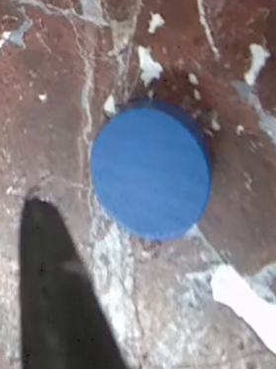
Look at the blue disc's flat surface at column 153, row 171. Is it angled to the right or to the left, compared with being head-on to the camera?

Left

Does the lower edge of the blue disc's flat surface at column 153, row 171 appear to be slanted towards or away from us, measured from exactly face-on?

Away

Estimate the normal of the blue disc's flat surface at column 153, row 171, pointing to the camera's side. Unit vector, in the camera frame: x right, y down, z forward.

[-0.16, 0.26, -0.95]

